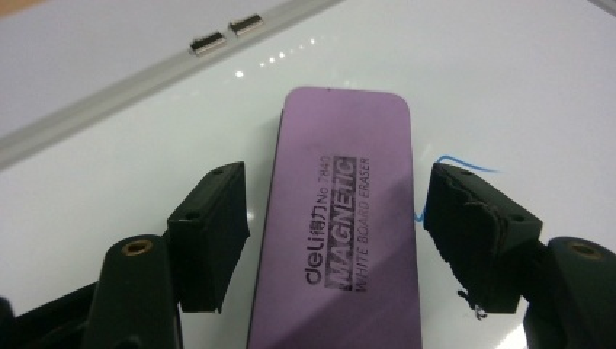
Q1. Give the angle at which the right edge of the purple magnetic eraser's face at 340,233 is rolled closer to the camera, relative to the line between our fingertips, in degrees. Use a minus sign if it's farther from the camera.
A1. -1

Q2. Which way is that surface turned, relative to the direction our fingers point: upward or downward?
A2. up

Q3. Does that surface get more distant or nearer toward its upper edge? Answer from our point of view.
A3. more distant

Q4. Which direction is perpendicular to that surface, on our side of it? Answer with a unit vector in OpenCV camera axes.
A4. [0.02, -0.43, -0.90]

